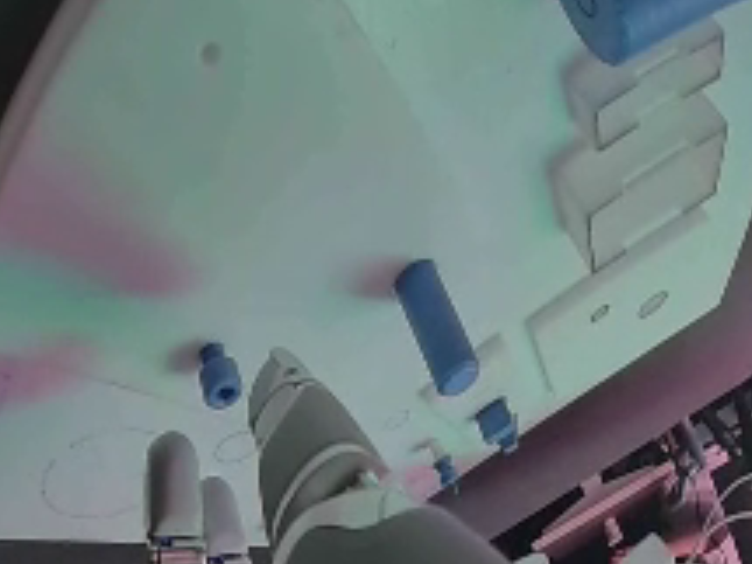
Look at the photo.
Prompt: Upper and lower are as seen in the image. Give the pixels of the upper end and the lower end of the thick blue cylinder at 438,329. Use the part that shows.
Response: 411,267 and 464,391

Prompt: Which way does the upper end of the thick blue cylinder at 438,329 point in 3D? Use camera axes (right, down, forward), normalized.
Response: x=-0.35, y=-0.69, z=0.63

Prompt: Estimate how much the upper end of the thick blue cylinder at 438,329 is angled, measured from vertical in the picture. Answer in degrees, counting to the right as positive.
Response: -23

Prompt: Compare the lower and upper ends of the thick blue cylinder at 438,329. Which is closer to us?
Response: Lower.

